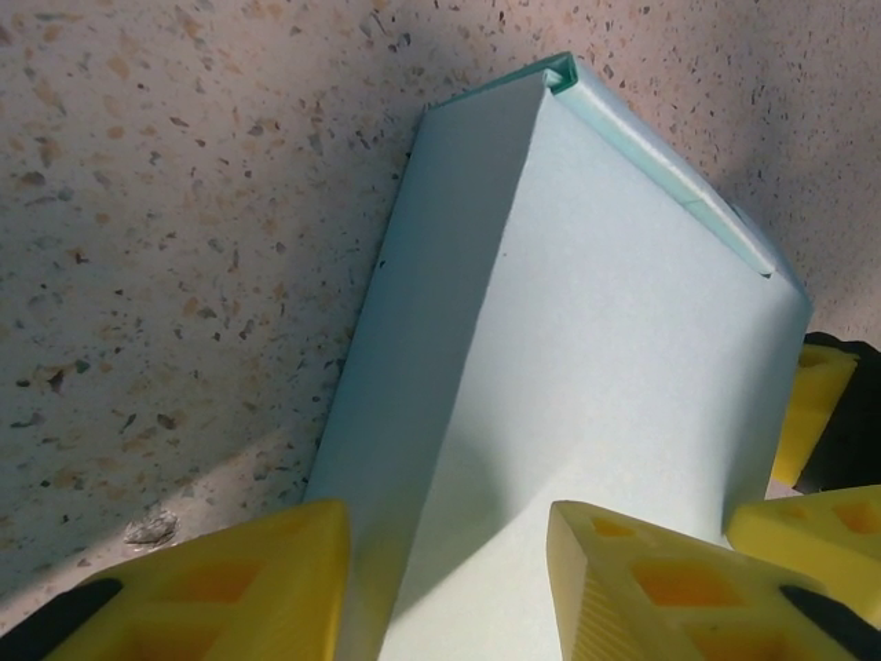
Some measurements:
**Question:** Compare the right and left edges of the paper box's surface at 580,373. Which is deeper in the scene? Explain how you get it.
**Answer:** Normal (right, down, forward): x=0.60, y=0.13, z=-0.79
Result: right

